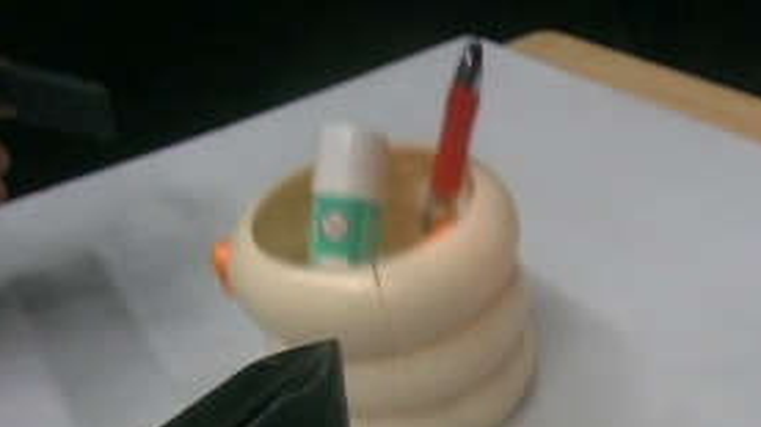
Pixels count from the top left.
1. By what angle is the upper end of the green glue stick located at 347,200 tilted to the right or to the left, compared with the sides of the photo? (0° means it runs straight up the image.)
7° right
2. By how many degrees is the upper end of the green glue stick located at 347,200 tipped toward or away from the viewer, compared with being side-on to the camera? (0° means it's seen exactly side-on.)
8° away
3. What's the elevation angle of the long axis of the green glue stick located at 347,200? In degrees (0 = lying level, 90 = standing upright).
45°
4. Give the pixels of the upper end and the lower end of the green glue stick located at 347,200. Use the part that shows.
356,126 and 339,271
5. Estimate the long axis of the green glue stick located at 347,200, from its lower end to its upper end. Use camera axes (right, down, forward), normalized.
(0.14, -0.98, 0.12)
